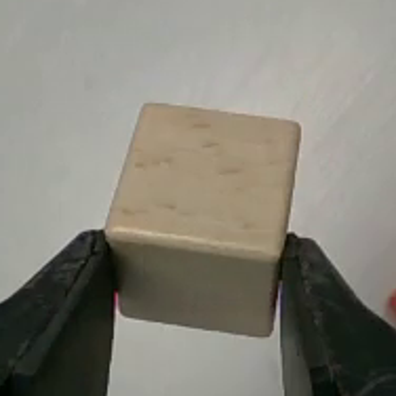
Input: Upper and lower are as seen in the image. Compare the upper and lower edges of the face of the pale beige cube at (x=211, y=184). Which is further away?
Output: upper
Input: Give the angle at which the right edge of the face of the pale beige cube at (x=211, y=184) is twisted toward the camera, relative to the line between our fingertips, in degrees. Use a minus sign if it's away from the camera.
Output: 1
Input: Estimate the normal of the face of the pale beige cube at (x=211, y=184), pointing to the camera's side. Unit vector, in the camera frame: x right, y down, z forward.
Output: (-0.05, -0.52, -0.86)
